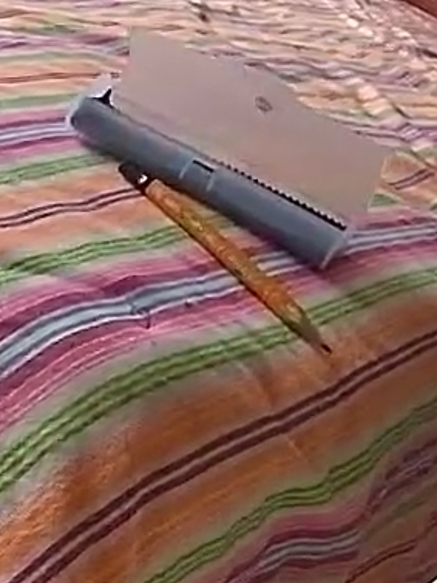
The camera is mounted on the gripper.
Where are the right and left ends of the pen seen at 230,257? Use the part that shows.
331,354 and 123,166
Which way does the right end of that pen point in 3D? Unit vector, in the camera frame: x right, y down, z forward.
x=0.65, y=0.60, z=-0.47
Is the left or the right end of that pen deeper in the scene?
Left.
